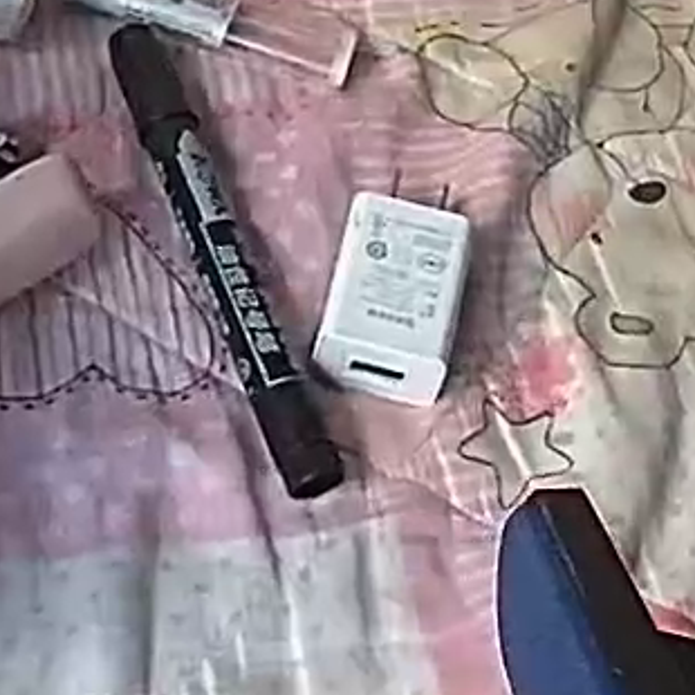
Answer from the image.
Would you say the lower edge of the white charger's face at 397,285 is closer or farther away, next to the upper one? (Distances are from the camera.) Closer
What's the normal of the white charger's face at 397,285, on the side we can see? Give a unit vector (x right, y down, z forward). [0.13, -0.48, -0.87]
